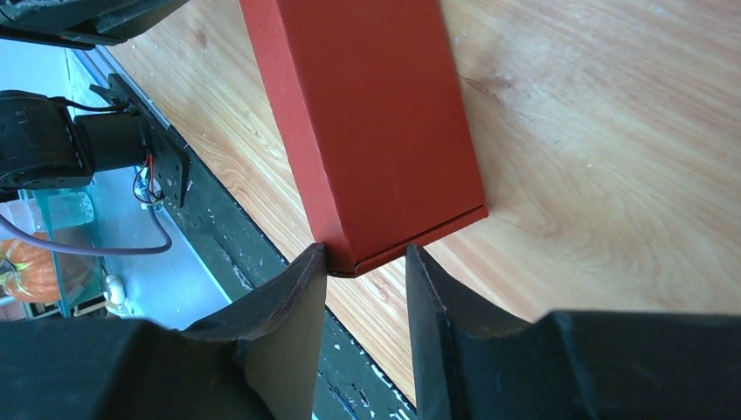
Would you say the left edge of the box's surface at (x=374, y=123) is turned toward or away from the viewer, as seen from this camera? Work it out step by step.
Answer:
Normal (right, down, forward): x=0.50, y=-0.08, z=-0.86
Result: Toward the viewer.
